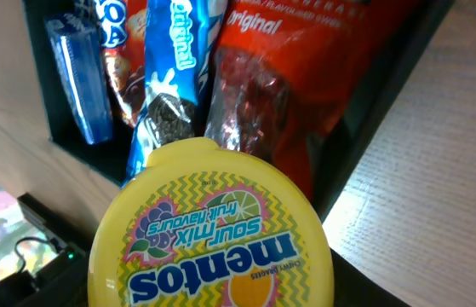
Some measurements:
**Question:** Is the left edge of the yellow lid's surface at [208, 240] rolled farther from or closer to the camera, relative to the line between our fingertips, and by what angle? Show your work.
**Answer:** Normal (right, down, forward): x=0.11, y=-0.34, z=-0.94
Line between the fingertips: x=0.99, y=0.01, z=0.11
Result: 0°

